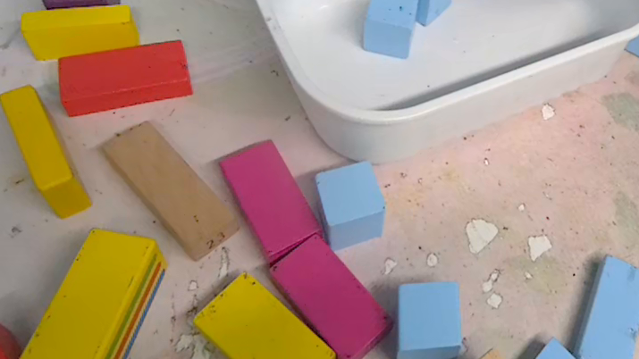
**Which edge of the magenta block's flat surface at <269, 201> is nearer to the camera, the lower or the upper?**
lower

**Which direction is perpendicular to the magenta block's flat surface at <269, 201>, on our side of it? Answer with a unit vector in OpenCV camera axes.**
[-0.06, -0.48, -0.88]

